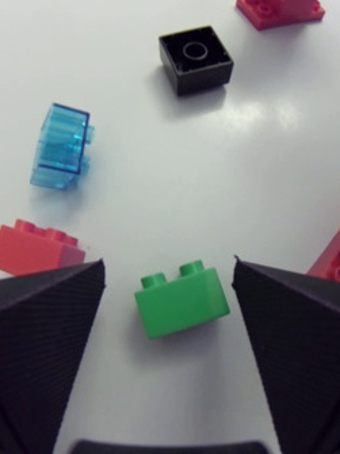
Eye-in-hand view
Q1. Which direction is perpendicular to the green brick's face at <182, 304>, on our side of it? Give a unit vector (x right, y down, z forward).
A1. (-0.03, -0.07, -1.00)

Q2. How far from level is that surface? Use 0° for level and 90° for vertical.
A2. 6°

